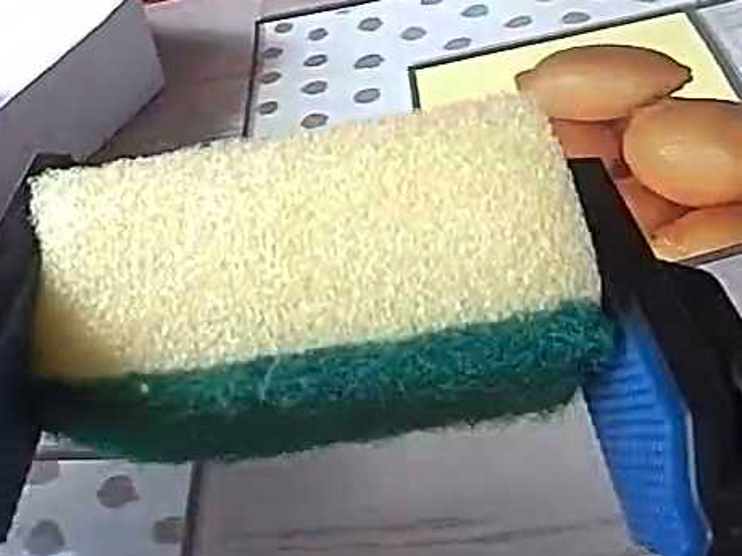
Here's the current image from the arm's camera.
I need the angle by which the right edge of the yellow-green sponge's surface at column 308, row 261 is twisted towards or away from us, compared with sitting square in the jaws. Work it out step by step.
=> Normal (right, down, forward): x=-0.12, y=-0.40, z=-0.91
Line between the fingertips: x=1.00, y=-0.01, z=0.06
Result: towards us by 10 degrees
